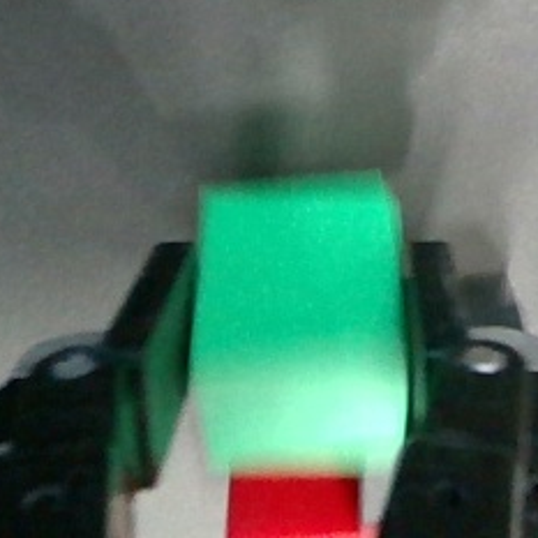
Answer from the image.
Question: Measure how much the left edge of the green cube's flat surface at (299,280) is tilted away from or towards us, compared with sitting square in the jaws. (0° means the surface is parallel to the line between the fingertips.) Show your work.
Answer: Normal (right, down, forward): (-0.04, -0.59, -0.81)
Line between the fingertips: (0.99, 0.00, -0.11)
Result: 3° towards

